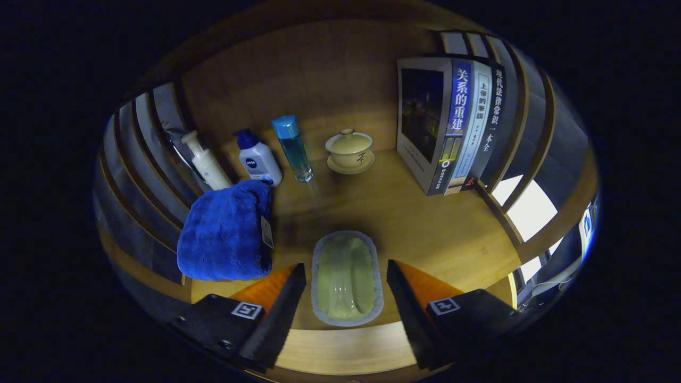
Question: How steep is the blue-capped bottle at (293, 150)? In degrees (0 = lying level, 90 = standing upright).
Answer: 84°

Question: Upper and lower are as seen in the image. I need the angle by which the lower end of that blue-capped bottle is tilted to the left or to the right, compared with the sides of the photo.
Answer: 21° right

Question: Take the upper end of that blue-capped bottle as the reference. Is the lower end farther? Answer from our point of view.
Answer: Yep

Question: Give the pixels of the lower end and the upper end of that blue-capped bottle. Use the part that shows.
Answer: (307, 183) and (282, 116)

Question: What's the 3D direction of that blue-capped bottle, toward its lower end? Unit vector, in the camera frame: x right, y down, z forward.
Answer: x=0.09, y=0.62, z=0.78

